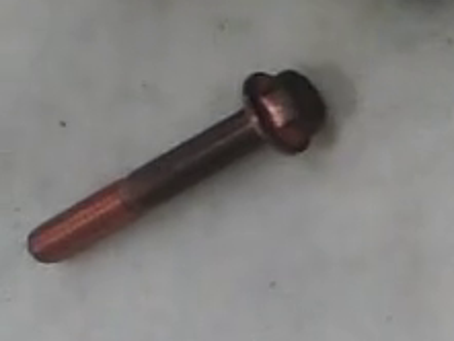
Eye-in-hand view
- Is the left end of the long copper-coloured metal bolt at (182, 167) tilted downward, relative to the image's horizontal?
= yes
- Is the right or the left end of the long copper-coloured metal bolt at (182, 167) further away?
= left
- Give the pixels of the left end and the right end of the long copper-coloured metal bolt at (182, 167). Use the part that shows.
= (33, 257) and (315, 87)
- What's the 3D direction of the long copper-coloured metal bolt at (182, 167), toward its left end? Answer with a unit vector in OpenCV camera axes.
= (-0.72, 0.46, 0.52)
